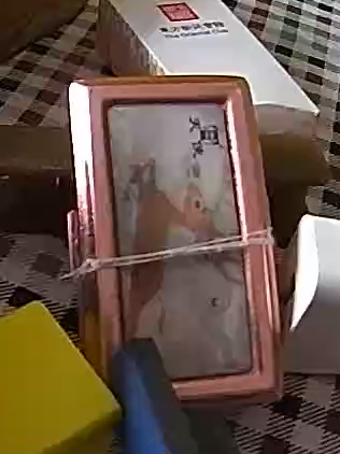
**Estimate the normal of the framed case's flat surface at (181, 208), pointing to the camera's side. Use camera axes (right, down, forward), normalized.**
[0.20, -0.20, -0.96]

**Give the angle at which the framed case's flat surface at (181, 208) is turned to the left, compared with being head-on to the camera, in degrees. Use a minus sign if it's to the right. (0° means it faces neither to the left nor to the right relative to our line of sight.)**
-13

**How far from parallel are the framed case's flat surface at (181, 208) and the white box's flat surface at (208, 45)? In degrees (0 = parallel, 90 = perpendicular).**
29 degrees

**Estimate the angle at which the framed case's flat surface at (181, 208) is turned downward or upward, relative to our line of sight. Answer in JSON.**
{"direction": "up", "degrees": 13}

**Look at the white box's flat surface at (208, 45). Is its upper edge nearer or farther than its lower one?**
Farther

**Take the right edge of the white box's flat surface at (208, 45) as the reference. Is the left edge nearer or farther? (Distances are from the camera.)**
Nearer

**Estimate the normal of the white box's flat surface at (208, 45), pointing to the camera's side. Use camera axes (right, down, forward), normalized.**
[0.18, -0.65, -0.74]

